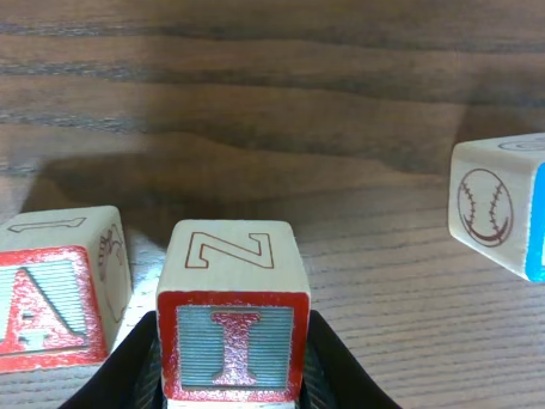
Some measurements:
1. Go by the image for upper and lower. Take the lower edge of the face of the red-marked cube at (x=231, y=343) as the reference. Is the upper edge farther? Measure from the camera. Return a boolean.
false
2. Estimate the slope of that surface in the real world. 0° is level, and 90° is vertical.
5 degrees
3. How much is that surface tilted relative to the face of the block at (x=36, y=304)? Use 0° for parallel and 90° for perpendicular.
5 degrees
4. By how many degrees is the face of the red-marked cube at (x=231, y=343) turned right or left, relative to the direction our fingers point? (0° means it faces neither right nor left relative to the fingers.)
2 degrees left
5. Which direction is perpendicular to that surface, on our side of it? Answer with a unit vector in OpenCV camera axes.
[0.08, 0.27, -0.96]
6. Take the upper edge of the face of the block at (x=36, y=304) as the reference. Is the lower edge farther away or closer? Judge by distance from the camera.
farther away
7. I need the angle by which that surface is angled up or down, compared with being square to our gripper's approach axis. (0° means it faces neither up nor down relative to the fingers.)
11 degrees up
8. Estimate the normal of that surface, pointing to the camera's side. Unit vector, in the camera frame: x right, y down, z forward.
[0.16, 0.28, -0.95]
